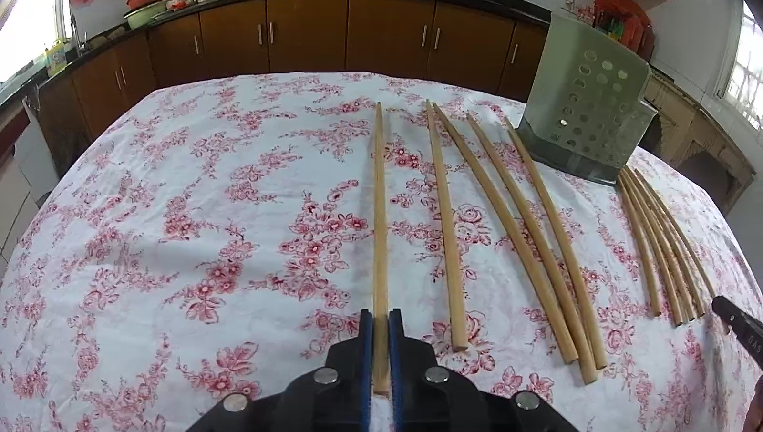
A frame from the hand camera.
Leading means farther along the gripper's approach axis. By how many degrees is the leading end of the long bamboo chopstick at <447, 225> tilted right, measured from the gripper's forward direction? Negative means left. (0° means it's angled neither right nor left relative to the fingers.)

4

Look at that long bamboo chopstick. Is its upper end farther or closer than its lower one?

Farther

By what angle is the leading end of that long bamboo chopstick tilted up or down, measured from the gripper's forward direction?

Up by 36 deg

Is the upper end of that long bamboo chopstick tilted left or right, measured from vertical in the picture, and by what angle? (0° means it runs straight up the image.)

Left by 8 deg

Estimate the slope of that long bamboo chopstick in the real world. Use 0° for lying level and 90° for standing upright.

0 deg

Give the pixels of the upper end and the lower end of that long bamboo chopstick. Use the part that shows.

<426, 100> and <460, 351>

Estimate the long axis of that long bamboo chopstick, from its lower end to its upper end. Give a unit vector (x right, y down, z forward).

[0.05, -0.71, 0.70]

